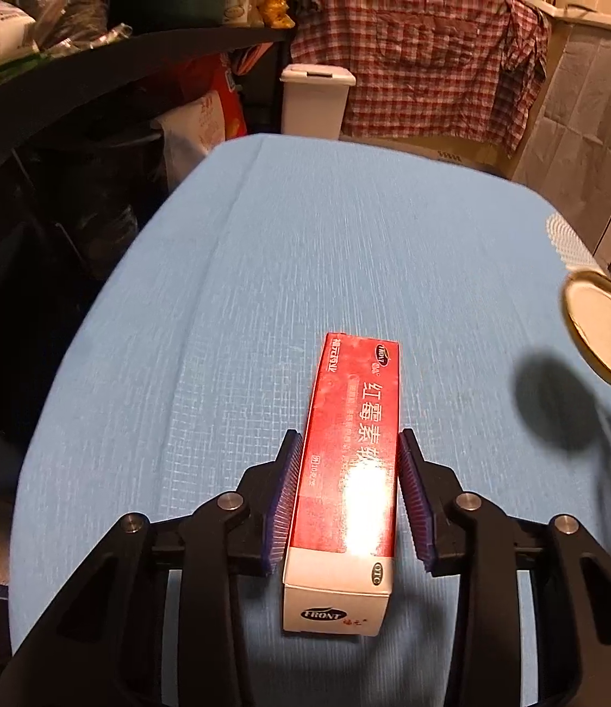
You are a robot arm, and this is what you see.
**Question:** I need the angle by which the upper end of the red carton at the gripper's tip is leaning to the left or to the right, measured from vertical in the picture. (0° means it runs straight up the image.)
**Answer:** 6° right

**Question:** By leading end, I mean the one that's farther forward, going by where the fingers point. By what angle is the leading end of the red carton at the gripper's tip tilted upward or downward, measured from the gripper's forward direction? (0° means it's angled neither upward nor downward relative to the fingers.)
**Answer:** 33° up

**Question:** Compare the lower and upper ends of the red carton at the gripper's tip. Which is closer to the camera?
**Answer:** Lower

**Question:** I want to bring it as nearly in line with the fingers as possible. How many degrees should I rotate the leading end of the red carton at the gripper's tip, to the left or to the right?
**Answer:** Turn it 6° left

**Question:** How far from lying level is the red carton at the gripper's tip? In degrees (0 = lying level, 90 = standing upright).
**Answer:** 6°

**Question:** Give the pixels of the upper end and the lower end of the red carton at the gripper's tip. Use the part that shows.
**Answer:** column 362, row 335 and column 332, row 637

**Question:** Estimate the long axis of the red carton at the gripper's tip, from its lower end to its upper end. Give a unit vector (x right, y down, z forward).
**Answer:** x=0.17, y=-0.74, z=0.65

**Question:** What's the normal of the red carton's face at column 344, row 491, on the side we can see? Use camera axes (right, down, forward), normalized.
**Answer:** x=0.00, y=-0.66, z=-0.75

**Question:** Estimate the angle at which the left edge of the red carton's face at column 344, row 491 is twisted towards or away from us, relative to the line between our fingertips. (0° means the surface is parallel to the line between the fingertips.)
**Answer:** 5° towards

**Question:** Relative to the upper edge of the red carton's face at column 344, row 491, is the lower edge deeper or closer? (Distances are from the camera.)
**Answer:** Closer

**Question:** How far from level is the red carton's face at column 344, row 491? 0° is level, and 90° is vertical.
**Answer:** 8°

